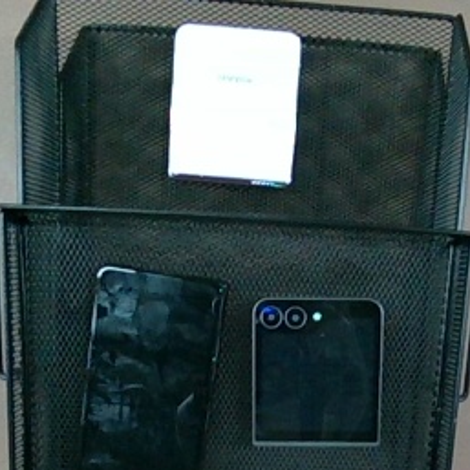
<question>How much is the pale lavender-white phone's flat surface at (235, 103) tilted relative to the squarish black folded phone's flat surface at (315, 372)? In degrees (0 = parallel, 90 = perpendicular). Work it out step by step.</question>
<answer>Normal (right, down, forward): (-0.03, 0.09, -1.00)
Other normal: (-0.07, -0.09, -0.99)
Result: 11 degrees.</answer>
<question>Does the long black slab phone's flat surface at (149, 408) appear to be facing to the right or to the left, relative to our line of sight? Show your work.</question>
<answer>Normal (right, down, forward): (-0.09, -0.08, -0.99)
Result: To the left.</answer>
